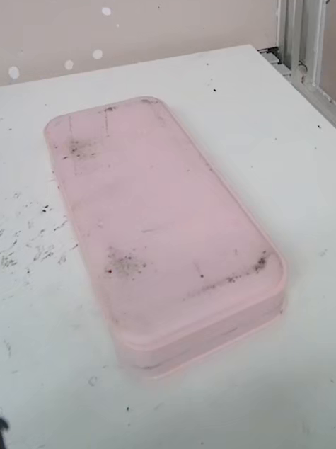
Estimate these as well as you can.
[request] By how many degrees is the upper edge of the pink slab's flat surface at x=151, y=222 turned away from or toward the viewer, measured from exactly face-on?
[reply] 48 degrees away
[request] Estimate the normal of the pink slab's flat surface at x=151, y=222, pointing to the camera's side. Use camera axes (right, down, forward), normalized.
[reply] [-0.09, -0.74, -0.67]
